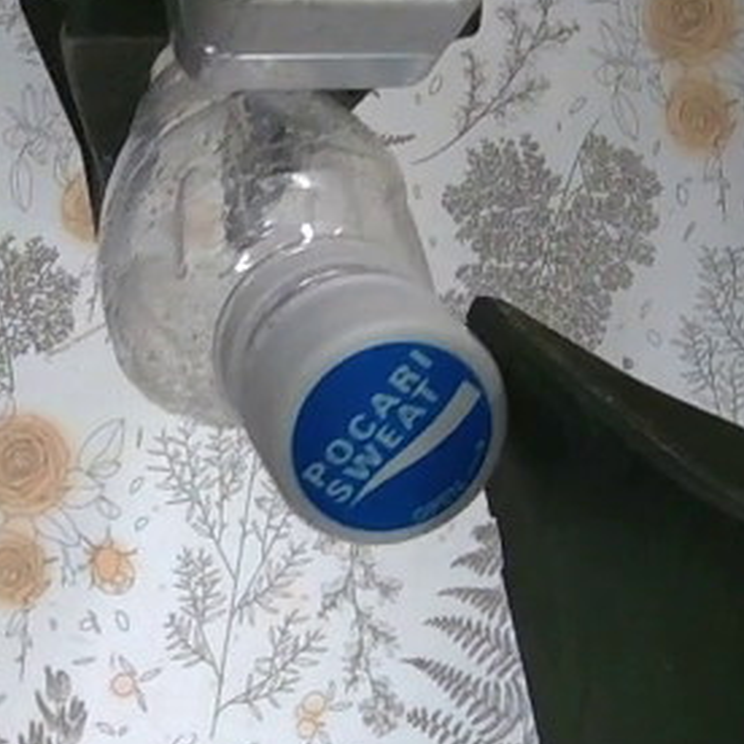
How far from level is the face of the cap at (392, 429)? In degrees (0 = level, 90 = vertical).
13 deg.

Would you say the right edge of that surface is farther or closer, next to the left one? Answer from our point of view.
Farther.

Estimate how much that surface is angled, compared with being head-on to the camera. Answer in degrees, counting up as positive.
-25

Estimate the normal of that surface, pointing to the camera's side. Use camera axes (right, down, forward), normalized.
(0.23, 0.37, -0.90)

